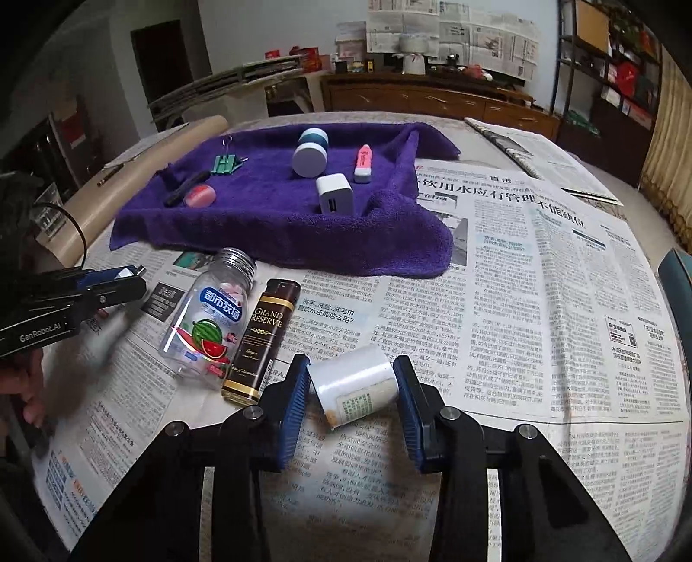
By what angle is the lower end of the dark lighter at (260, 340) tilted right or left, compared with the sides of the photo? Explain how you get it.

Ends: lower (234, 404); upper (289, 278)
Result: Left by 24°

